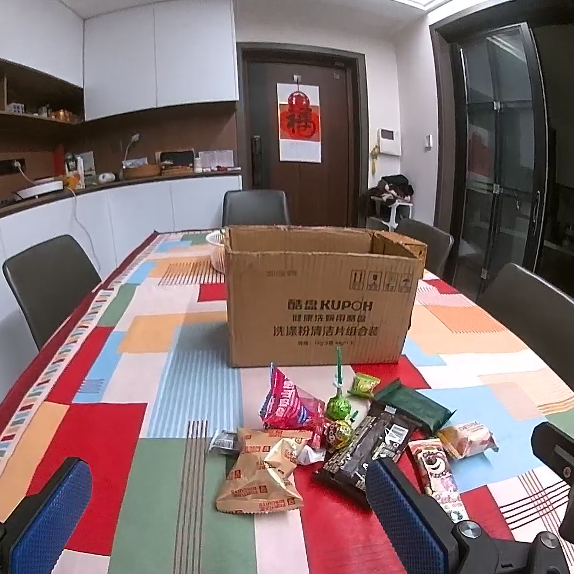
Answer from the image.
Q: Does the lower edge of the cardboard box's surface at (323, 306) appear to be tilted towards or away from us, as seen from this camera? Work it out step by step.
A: Normal (right, down, forward): [0.14, 0.38, -0.91]
Result: Away from us.
